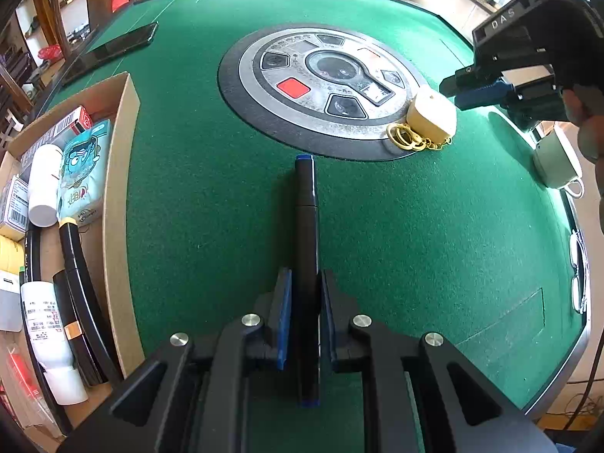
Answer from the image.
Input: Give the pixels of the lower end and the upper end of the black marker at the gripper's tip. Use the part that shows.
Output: (306, 406) and (305, 154)
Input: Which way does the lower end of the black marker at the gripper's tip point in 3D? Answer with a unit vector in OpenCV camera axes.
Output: x=0.00, y=0.94, z=-0.34
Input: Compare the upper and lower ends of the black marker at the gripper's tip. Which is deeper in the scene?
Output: upper
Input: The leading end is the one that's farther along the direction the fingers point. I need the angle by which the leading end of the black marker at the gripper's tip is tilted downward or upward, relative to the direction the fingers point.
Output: 52° up
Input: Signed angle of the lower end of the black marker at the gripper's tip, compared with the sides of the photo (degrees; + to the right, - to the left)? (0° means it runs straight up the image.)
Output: 0
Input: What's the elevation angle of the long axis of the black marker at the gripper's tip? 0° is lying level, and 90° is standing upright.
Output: 2°
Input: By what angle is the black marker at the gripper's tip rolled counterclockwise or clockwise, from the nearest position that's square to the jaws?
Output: 0°
